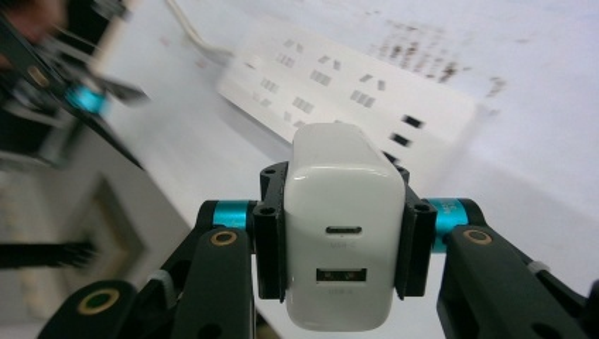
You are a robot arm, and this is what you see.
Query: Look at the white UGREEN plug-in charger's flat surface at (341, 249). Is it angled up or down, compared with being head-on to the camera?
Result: down
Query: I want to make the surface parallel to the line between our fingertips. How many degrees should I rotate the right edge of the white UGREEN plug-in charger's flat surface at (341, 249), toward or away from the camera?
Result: turn it 1° away from the camera
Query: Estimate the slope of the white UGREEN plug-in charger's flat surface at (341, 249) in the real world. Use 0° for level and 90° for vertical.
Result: 41°
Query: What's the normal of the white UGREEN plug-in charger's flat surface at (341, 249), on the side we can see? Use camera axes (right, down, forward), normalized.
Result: x=-0.01, y=0.30, z=-0.95
